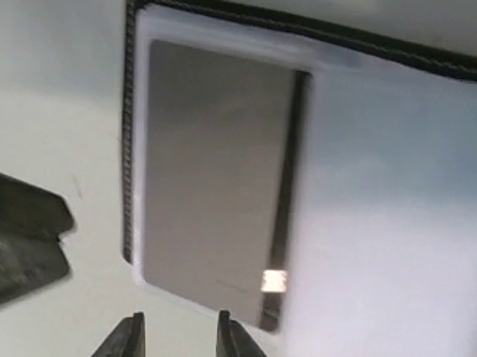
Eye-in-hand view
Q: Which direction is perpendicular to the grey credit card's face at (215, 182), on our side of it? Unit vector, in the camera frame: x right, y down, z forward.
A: x=-0.50, y=0.29, z=-0.82
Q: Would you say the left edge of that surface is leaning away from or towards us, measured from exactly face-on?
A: away from us
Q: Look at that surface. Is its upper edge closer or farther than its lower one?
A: closer
